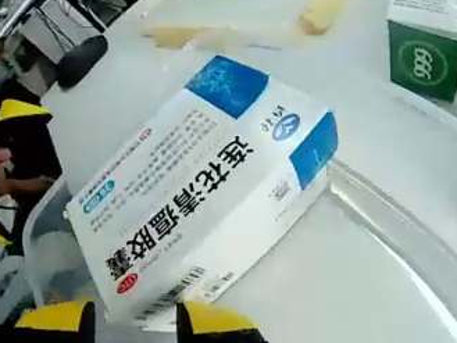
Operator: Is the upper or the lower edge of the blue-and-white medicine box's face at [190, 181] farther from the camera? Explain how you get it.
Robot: Normal (right, down, forward): [-0.36, -0.47, -0.81]
Result: the upper edge
